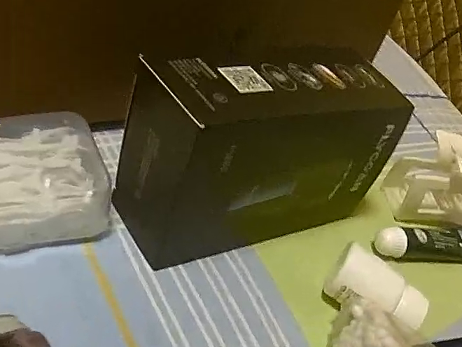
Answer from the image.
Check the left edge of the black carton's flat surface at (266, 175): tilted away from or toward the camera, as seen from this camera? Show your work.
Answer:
Normal (right, down, forward): [0.52, 0.66, -0.54]
Result: Toward the camera.
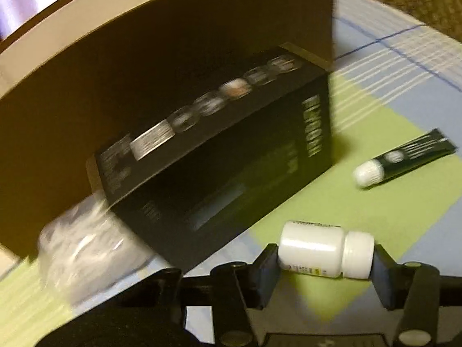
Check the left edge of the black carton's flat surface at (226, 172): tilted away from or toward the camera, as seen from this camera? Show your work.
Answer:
Normal (right, down, forward): [0.49, 0.57, -0.67]
Result: Toward the camera.
